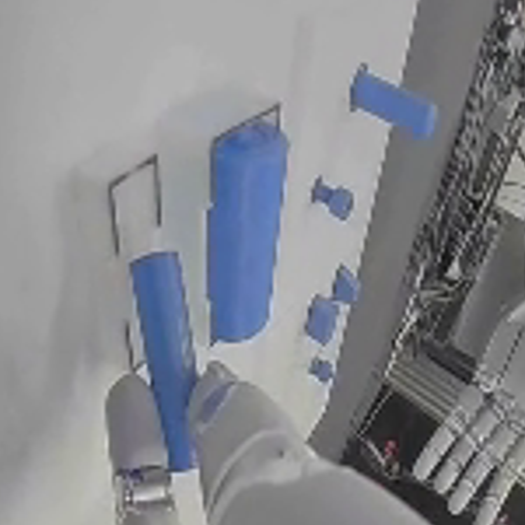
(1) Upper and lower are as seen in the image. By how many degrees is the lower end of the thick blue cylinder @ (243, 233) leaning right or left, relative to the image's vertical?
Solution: 2 degrees left
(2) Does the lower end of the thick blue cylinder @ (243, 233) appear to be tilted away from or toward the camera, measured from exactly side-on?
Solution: Away
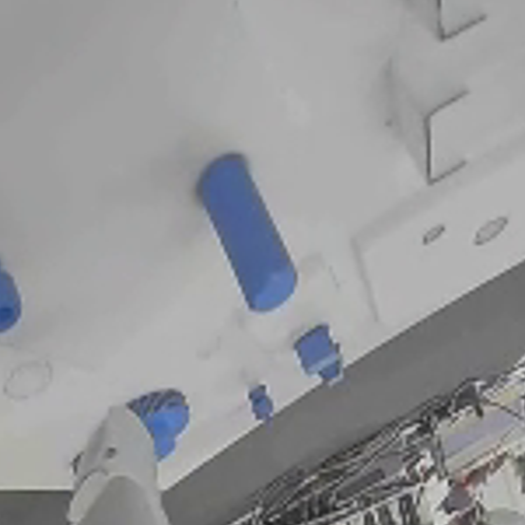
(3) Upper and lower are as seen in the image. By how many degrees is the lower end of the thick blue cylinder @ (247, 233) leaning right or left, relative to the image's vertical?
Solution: 25 degrees right
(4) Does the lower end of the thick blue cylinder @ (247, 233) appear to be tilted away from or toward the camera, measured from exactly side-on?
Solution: Toward
